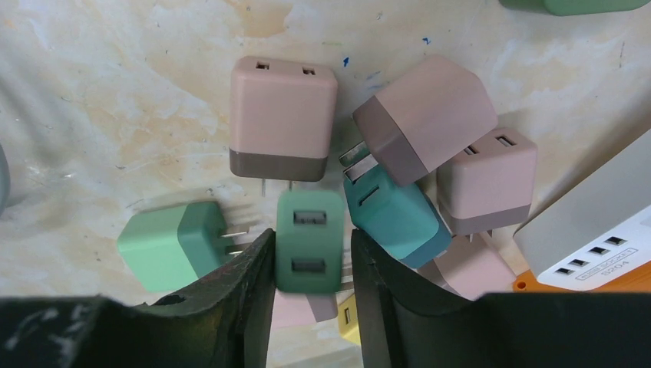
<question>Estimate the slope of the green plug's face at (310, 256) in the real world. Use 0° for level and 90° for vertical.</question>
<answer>36°</answer>
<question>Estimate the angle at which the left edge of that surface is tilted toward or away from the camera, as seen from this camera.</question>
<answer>0°</answer>
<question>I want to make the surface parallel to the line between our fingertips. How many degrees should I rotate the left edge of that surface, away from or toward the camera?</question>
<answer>Turn it 2° away from the camera</answer>
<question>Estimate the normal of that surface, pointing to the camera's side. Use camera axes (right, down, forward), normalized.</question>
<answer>(0.05, -0.03, -1.00)</answer>
